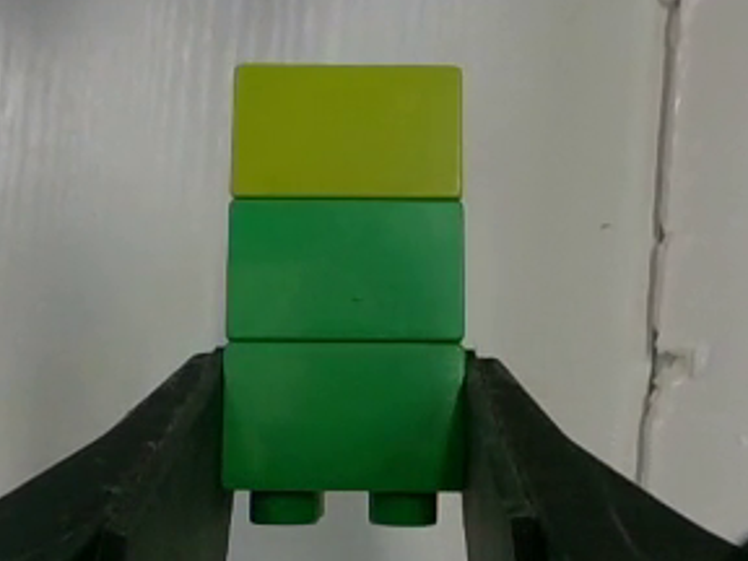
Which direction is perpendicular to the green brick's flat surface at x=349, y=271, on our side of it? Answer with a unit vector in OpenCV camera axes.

x=0.01, y=-0.15, z=-0.99

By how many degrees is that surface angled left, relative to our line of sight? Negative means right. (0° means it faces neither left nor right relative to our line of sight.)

1

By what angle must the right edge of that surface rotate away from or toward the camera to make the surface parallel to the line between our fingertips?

turn it toward the camera by 2°

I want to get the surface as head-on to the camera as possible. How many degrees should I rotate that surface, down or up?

turn it down by 9°

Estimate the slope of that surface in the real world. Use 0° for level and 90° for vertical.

18°

